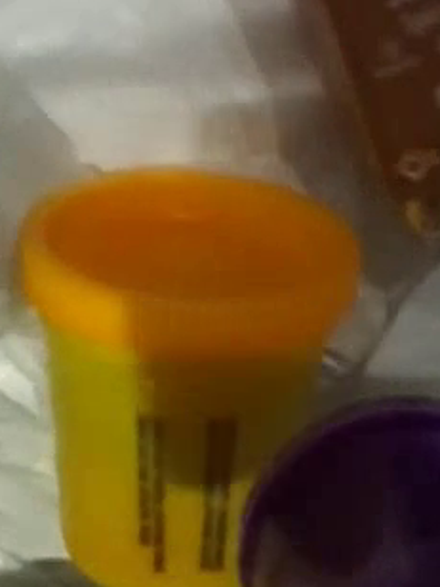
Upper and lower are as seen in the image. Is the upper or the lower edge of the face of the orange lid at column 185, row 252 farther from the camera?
upper

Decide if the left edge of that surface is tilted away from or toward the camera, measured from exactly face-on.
toward

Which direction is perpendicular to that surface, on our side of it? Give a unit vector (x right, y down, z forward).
[0.10, -0.83, -0.54]

